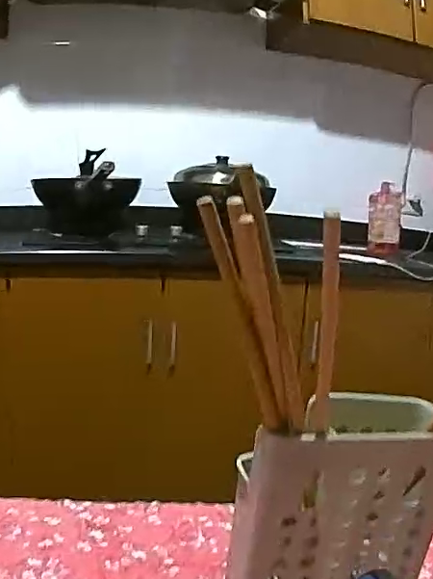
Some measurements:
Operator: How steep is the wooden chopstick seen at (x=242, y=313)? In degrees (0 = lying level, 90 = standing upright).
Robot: 65 deg
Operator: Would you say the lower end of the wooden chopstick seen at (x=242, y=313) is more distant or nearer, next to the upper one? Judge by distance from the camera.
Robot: more distant
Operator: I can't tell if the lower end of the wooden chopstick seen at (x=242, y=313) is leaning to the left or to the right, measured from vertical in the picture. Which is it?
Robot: to the right
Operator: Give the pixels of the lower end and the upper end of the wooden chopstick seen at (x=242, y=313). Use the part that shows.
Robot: (x=276, y=432) and (x=204, y=196)
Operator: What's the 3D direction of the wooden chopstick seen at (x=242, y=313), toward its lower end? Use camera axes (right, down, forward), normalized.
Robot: [0.29, 0.89, 0.35]
